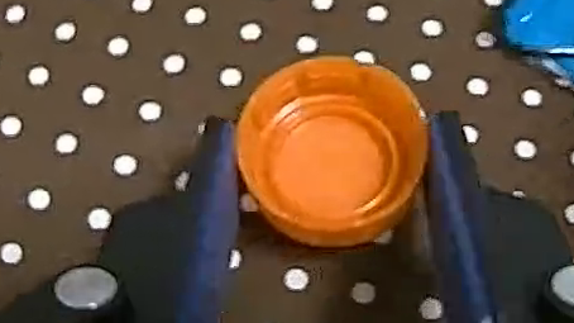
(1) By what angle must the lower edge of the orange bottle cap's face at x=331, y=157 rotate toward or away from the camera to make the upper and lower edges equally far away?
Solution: turn it 6 deg away from the camera
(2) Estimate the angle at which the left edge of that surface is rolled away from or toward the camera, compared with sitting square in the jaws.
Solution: 3 deg toward
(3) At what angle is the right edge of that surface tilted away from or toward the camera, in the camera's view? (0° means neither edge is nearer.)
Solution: 4 deg away
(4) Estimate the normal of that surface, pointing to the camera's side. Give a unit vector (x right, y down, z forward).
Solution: [0.01, -0.10, -1.00]
